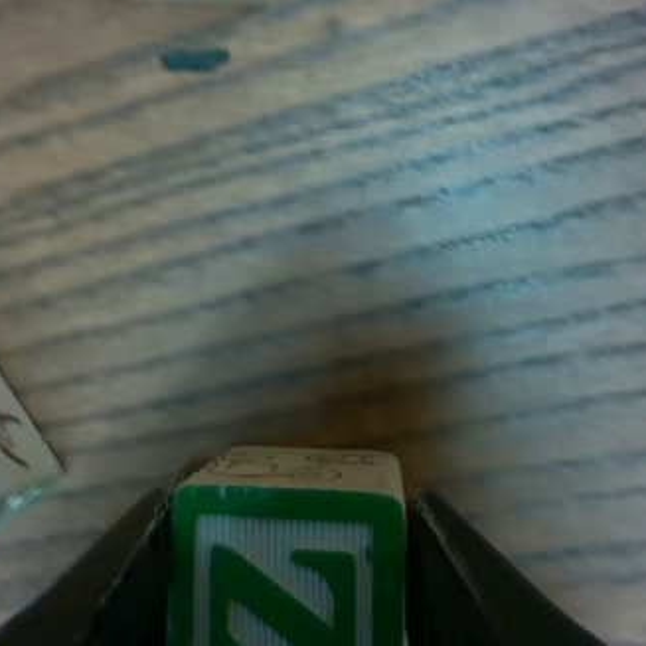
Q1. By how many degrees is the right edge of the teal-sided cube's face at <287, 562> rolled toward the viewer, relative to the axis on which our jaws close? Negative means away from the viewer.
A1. 4

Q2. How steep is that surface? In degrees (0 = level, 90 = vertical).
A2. 3 degrees

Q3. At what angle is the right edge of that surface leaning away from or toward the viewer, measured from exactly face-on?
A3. Toward the viewer by 5 degrees

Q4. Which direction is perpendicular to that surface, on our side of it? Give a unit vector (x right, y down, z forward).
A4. (-0.03, -0.03, -1.00)

